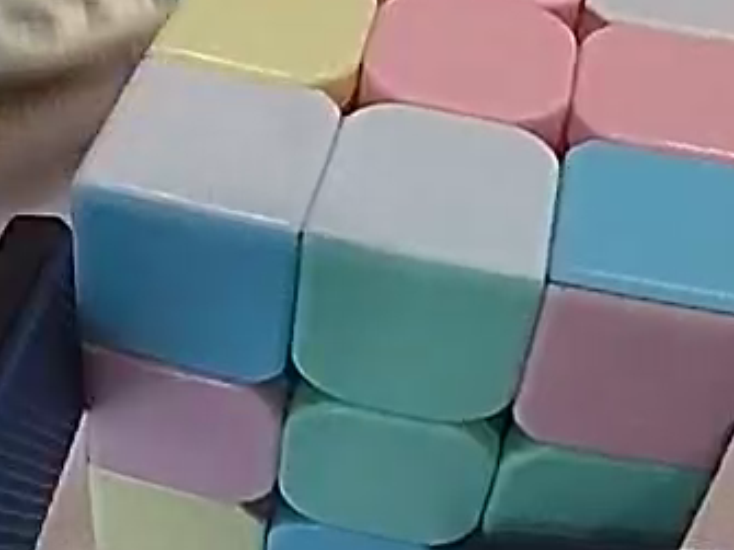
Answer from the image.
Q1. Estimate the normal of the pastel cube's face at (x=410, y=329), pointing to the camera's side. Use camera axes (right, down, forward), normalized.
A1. [-0.19, 0.65, -0.73]

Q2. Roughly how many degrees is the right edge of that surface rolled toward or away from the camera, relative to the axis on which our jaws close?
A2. 10 deg toward

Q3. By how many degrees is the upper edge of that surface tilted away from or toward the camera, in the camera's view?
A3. 44 deg toward

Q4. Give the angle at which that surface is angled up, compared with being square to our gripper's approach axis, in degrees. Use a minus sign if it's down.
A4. -11

